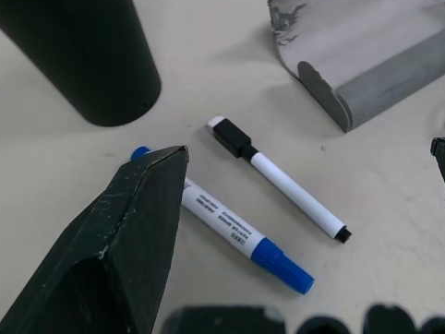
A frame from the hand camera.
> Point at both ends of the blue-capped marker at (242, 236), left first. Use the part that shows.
(179, 186) and (309, 289)
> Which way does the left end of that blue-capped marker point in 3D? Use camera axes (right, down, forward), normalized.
[-0.73, -0.53, 0.43]
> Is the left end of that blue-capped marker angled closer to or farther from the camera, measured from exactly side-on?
Farther
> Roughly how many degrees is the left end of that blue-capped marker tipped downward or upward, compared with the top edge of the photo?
Up by 38 degrees
